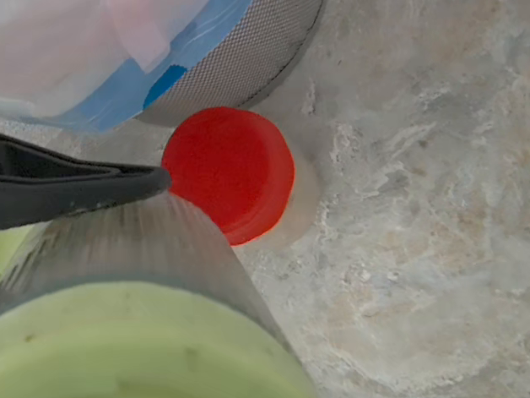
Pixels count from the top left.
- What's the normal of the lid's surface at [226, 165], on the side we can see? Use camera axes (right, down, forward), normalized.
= (-0.21, -0.09, -0.97)
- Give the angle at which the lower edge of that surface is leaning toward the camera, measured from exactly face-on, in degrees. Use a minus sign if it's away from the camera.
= 8
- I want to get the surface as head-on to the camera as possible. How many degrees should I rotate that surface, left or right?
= Turn it right by 16°
